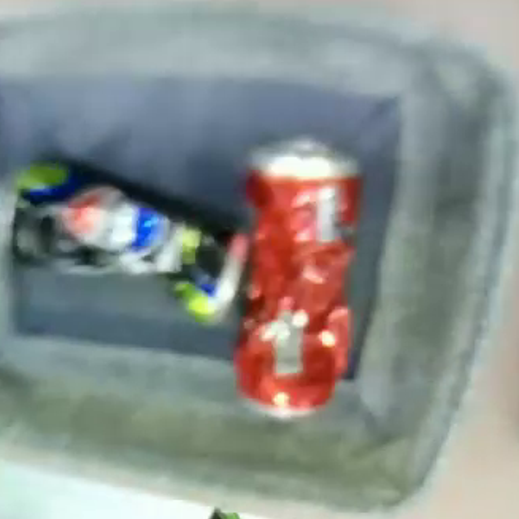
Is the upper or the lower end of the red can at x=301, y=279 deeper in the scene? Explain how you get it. Ends: upper x=308, y=140; lower x=284, y=417
Axis, lower to upper (right, down, forward): (0.06, -0.94, -0.35)
Result: Lower
